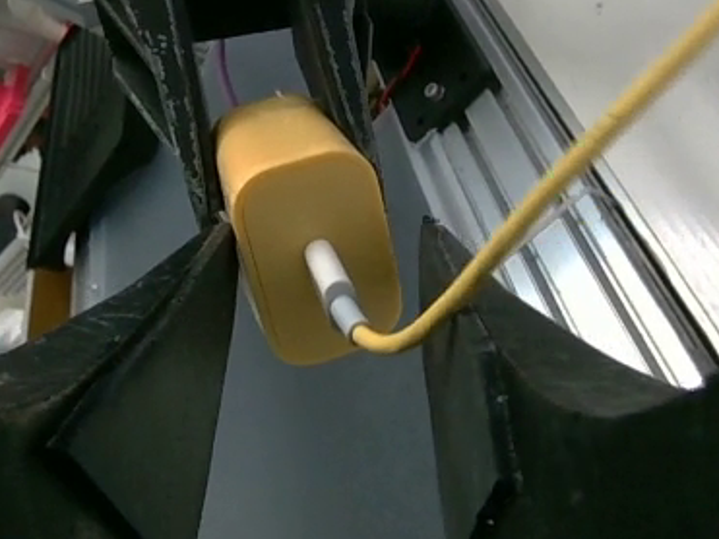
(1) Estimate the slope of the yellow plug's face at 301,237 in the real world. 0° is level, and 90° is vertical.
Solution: 76°
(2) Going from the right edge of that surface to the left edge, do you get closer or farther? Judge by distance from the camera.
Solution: closer
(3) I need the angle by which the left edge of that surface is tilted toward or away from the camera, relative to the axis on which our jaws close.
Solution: toward by 15°
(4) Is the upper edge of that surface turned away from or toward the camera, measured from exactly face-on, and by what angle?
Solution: toward by 21°
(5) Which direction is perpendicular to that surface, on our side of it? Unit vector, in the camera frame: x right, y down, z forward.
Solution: x=0.26, y=0.39, z=-0.88
